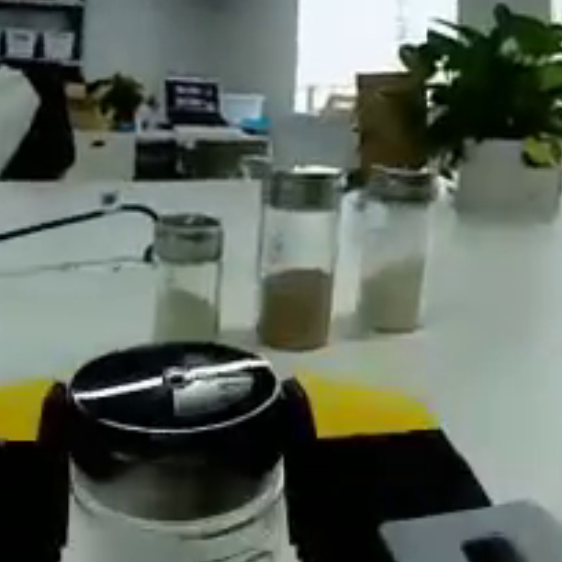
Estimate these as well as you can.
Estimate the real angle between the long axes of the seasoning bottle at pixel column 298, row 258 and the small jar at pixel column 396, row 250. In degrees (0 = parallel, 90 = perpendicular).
2°
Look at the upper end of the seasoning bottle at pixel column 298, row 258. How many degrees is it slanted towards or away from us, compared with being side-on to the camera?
14° towards
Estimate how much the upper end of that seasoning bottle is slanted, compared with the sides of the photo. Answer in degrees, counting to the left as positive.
-6
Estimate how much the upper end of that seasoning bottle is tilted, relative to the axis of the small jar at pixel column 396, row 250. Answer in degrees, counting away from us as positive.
1
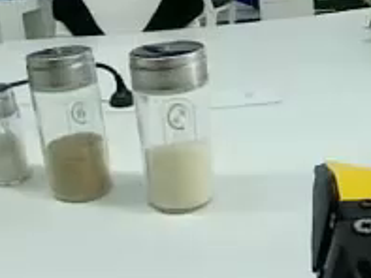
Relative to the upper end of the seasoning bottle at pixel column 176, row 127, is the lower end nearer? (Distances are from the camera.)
No
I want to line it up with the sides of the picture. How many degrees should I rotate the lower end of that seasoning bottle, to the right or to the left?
Turn it 6° left
